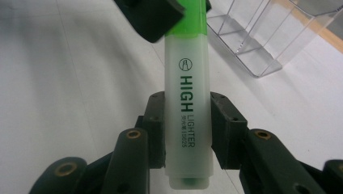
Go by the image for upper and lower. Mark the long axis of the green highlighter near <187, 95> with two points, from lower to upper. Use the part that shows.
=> <187, 189> and <187, 0>
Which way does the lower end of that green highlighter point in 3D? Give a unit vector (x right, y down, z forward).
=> x=0.00, y=1.00, z=0.02
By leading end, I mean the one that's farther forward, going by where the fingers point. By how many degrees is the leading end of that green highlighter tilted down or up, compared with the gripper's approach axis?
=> 73° up.
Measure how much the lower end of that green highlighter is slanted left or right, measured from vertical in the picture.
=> 0°.
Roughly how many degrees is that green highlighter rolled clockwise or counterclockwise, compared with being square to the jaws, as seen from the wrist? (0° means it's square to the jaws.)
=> 1° counterclockwise.
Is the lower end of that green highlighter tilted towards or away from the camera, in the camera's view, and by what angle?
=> 1° away from the camera.
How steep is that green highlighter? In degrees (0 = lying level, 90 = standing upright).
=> 34°.
